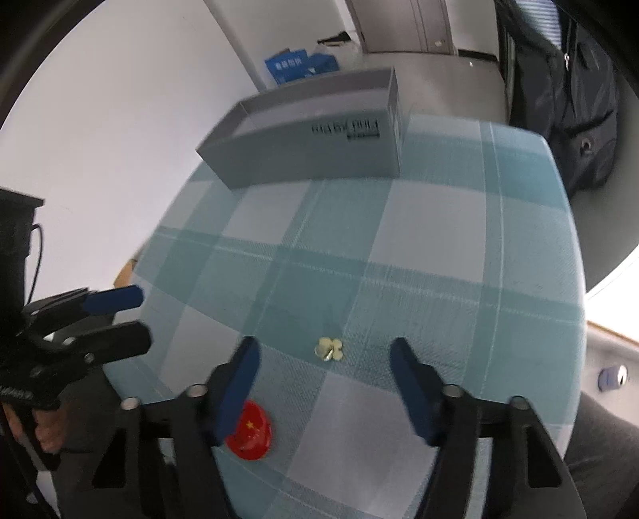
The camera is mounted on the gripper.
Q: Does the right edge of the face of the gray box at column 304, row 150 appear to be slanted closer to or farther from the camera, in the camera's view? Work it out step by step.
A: Normal (right, down, forward): [-0.26, 0.88, -0.40]
Result: Closer to the camera
